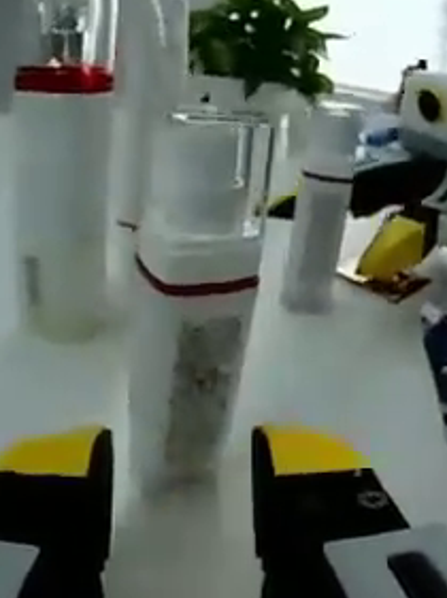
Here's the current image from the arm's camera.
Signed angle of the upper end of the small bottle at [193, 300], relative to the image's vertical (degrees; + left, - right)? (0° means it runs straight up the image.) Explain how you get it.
Ends: upper [207, 107]; lower [176, 491]
Result: -5
